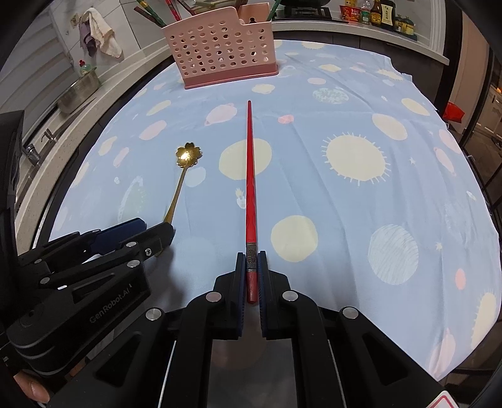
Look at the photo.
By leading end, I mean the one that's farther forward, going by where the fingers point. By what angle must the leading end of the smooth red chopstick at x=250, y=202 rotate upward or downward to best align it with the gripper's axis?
Turn it 44° down.
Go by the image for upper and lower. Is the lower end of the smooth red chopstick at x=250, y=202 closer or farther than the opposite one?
Closer.
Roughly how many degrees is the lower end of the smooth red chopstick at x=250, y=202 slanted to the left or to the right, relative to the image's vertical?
1° right.
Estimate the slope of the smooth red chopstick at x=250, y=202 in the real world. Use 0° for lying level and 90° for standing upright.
2°.
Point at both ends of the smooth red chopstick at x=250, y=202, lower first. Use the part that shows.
x=252, y=304 and x=249, y=100
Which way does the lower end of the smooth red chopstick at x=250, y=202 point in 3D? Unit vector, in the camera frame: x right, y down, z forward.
[0.01, 0.83, -0.55]
